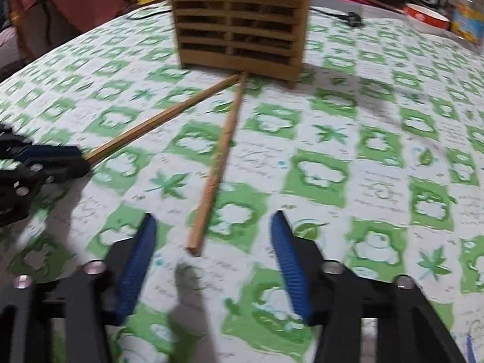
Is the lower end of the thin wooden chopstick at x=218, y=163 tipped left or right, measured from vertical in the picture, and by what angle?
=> 17 deg left.
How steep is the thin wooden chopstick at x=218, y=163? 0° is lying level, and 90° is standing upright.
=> 1 deg.
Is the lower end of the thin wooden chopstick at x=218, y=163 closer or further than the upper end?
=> Closer.
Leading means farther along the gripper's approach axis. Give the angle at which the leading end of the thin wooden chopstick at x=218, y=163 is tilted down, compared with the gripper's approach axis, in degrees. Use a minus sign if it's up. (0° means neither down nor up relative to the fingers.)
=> -33
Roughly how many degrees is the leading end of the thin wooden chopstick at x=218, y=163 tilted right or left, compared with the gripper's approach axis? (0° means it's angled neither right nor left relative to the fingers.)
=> 16 deg right.
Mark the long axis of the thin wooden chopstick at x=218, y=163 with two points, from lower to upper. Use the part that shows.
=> x=190, y=254 and x=246, y=72
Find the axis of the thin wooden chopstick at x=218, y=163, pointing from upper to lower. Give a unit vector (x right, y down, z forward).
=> (-0.17, 0.79, -0.60)
